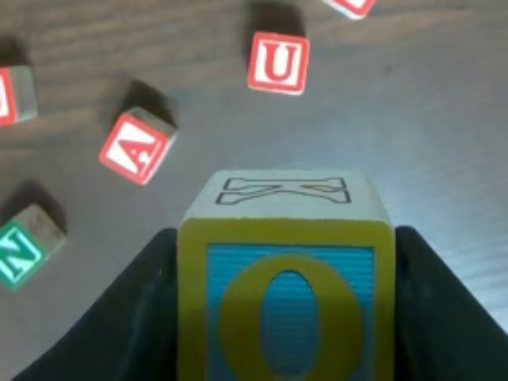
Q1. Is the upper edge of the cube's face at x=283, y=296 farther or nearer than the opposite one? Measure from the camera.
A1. Nearer

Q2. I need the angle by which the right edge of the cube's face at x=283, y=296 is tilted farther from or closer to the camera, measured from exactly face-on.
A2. 3 degrees closer

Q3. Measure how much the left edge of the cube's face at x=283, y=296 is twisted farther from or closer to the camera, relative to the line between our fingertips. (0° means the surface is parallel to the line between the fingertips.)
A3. 3 degrees farther

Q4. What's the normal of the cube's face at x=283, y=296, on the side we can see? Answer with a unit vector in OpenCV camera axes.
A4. [-0.09, 0.21, -0.97]

